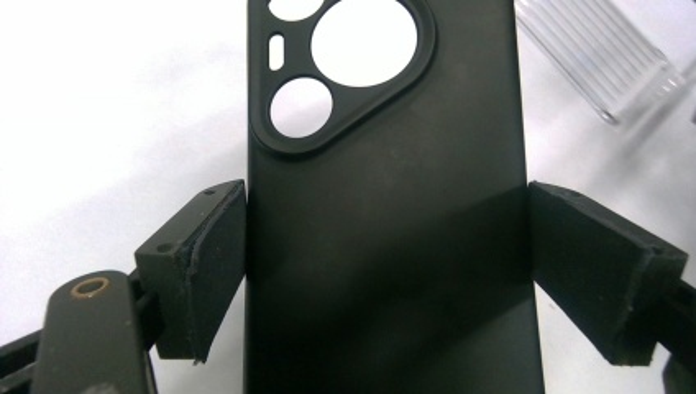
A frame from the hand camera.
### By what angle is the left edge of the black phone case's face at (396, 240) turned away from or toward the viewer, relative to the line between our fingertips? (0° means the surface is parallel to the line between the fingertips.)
Away from the viewer by 3 deg

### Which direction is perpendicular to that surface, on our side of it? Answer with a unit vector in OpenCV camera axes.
[-0.06, -0.12, -0.99]

